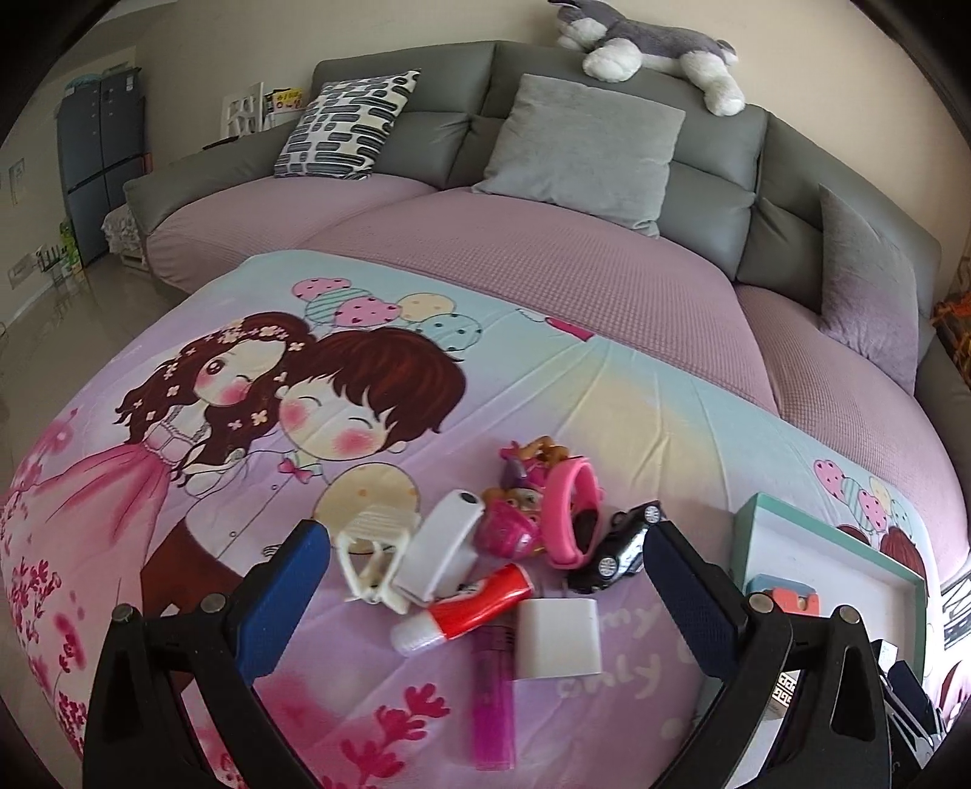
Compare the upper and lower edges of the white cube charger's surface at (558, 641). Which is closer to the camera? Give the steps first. Normal (right, down, forward): [0.14, -0.72, -0.68]
Result: The lower edge
